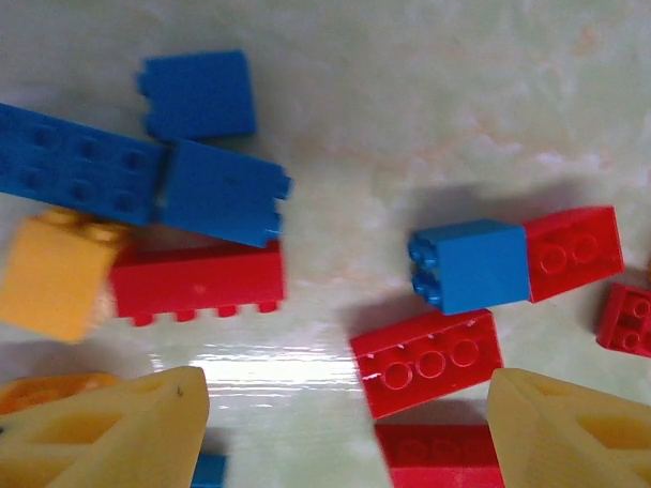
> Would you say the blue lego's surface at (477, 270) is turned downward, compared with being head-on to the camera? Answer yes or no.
Yes
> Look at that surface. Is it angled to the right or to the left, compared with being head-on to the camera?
To the right
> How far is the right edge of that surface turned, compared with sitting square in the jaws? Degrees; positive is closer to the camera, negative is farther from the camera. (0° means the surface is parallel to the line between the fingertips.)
-8
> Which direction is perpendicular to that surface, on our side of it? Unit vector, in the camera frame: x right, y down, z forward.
(0.09, 0.16, -0.98)
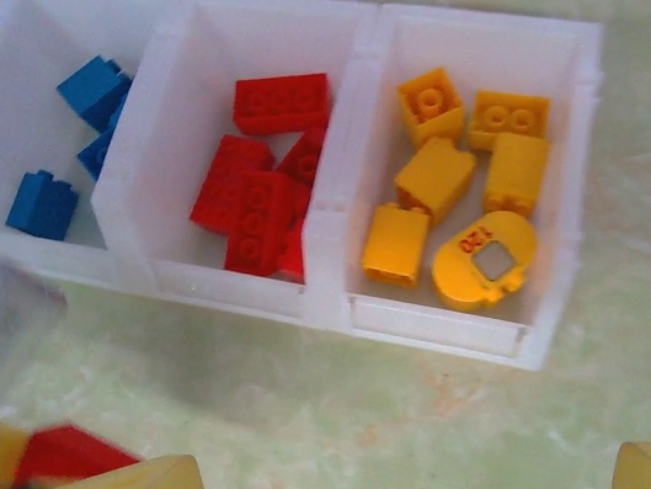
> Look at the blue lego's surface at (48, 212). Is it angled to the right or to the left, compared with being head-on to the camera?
To the right
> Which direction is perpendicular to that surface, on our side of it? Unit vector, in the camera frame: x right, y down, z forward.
(0.94, 0.14, -0.31)
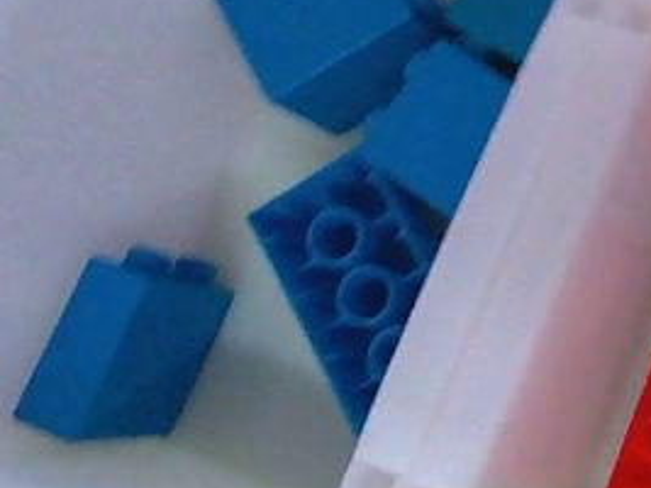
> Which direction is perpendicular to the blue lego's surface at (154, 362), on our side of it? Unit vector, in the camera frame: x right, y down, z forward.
(0.79, 0.34, -0.52)
